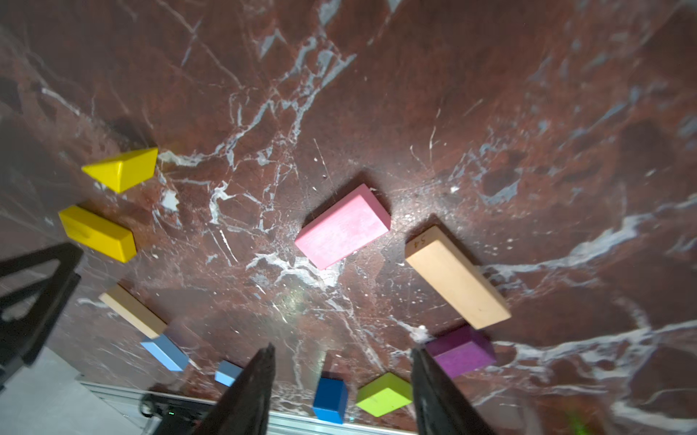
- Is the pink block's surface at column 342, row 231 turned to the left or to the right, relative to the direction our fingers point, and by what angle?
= Left by 11 degrees.
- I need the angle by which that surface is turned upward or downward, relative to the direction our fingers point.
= Down by 5 degrees.
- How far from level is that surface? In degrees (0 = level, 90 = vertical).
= 2 degrees.
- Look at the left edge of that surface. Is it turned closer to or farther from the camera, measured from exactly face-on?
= Farther.
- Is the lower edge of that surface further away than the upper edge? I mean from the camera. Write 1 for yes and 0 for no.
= 1
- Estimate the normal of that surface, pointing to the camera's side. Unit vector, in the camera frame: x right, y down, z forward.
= x=-0.18, y=0.52, z=-0.84
